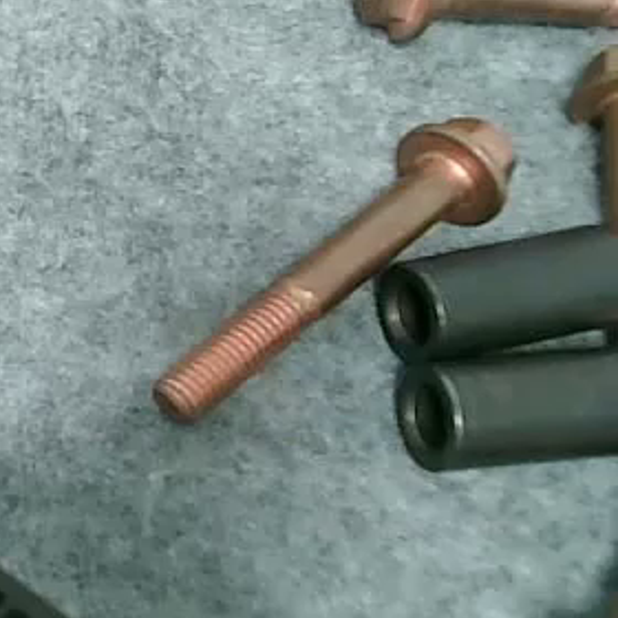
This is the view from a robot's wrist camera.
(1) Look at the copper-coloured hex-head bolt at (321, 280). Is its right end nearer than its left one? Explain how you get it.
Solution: Ends: right (501, 131); left (163, 410)
Axis, left to right (right, down, forward): (0.66, -0.59, 0.46)
Result: nope
